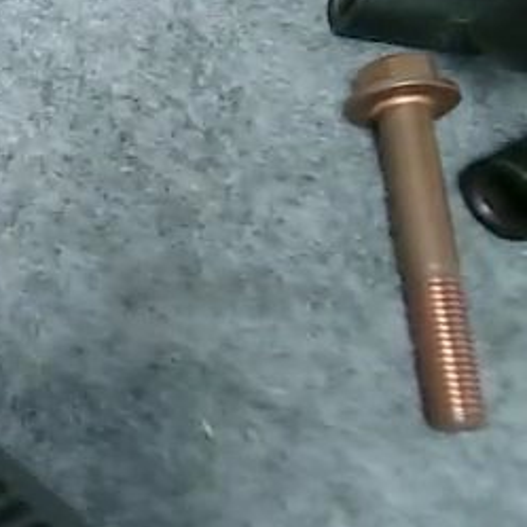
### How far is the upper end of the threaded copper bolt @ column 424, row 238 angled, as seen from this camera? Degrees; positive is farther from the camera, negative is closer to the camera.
22

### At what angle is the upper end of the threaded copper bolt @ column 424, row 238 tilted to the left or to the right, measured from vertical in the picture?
11° to the left

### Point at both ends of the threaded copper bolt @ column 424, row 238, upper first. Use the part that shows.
column 386, row 55 and column 462, row 430

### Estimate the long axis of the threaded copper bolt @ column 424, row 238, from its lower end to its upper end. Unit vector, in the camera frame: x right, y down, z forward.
(-0.09, -0.93, 0.36)

